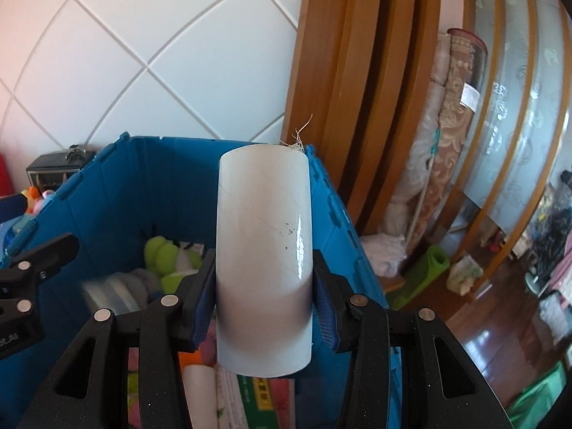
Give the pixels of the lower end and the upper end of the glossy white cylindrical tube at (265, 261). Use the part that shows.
(264, 377) and (265, 144)

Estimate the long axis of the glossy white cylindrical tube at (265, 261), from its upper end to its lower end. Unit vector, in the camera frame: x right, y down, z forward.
[0.01, 0.99, -0.12]

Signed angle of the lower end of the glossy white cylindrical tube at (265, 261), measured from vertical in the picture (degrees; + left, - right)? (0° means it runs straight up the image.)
0

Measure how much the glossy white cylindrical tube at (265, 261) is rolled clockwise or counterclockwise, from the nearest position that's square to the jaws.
0 degrees.

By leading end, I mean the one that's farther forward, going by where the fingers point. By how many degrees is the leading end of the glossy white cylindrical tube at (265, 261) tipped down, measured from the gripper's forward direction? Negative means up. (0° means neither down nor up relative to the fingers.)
-63

